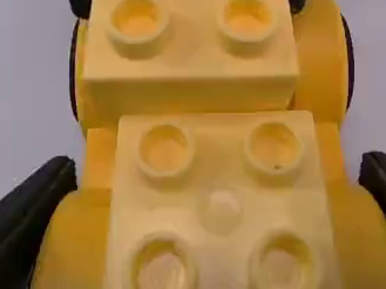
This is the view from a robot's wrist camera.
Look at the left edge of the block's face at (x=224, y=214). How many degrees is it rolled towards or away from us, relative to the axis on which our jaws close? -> Towards us by 3 degrees.
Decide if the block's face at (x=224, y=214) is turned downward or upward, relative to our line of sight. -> Upward.
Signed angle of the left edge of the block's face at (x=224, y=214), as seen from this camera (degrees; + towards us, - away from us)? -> 3
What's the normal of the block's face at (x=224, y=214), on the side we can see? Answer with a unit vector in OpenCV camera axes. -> [-0.01, -0.37, -0.93]
